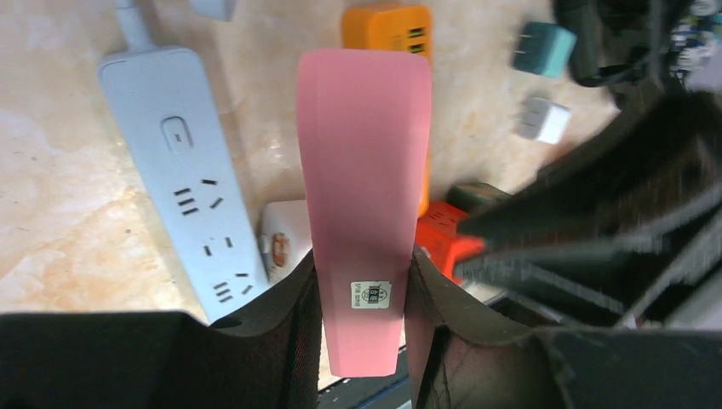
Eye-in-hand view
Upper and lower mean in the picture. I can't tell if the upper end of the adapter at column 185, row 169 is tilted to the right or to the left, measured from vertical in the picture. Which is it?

to the left

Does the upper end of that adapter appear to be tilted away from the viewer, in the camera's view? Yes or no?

no

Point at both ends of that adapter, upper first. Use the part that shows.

column 121, row 0 and column 239, row 309

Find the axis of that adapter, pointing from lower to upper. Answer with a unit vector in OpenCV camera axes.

(-0.08, -0.83, -0.55)

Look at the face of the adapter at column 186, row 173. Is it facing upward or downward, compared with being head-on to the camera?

downward

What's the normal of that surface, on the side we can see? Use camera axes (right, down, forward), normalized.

(0.54, 0.43, -0.72)

